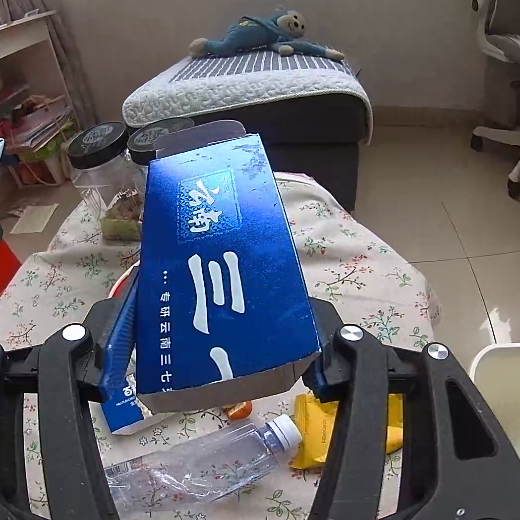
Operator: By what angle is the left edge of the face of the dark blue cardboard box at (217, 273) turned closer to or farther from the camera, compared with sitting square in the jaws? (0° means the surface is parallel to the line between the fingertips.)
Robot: farther by 14 degrees
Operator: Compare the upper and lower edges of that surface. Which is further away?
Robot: upper
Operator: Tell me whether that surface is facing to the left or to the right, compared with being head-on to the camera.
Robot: left
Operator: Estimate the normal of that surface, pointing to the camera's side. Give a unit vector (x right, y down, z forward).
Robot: x=-0.11, y=-0.49, z=-0.86
